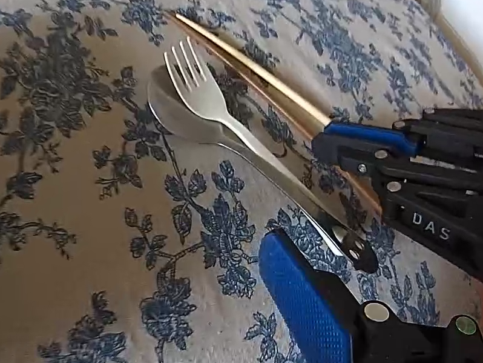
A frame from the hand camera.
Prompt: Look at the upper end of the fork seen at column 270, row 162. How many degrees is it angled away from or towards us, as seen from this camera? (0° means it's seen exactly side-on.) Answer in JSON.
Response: {"direction": "away", "degrees": 4}

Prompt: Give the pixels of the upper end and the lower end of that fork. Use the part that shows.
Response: column 161, row 57 and column 370, row 273

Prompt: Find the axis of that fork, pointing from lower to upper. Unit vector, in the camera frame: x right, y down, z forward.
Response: [-0.69, -0.72, 0.08]

